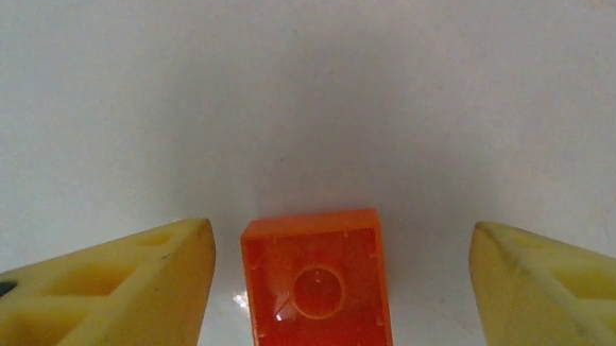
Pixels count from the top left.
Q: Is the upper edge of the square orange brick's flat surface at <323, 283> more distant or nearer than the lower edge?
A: nearer
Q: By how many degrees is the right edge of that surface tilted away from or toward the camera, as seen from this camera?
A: 4° toward
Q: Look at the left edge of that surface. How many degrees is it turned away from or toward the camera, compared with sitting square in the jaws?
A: 1° away
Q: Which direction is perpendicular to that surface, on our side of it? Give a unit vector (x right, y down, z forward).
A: x=-0.10, y=0.22, z=-0.97
